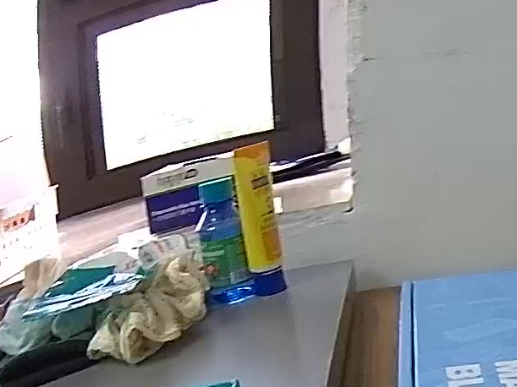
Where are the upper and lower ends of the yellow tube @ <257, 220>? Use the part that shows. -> <248, 145> and <269, 295>
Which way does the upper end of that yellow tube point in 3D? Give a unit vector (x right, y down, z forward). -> [-0.17, -0.98, -0.08]
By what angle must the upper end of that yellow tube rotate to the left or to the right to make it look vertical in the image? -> turn it 8 deg to the right
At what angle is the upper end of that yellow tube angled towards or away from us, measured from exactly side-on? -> 7 deg towards us
